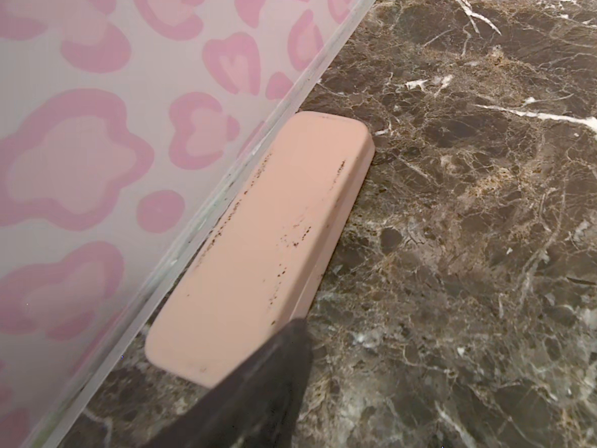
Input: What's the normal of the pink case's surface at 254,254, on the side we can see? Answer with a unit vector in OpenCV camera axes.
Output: (-0.45, -0.40, -0.80)
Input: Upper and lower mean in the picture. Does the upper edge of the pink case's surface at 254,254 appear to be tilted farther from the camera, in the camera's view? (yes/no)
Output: Yes
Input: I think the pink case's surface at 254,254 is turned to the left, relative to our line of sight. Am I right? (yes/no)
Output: Yes
